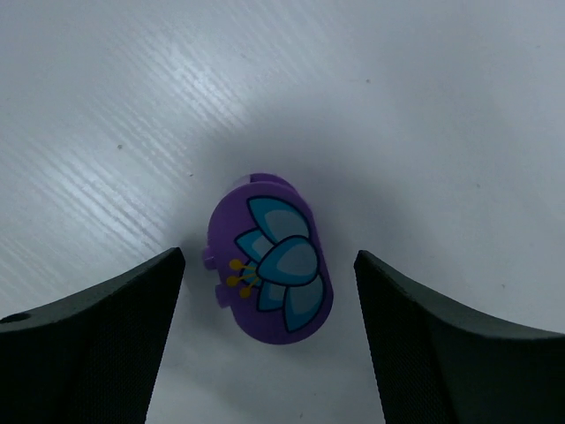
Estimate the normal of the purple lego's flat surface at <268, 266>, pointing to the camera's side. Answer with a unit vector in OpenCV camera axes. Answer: (0.09, 0.22, -0.97)
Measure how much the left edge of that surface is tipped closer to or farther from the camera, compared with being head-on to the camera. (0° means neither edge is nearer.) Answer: 3° closer
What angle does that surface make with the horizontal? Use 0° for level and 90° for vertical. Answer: 1°
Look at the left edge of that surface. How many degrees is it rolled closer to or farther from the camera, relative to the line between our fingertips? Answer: 5° closer
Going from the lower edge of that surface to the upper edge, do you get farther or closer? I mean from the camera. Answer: Closer
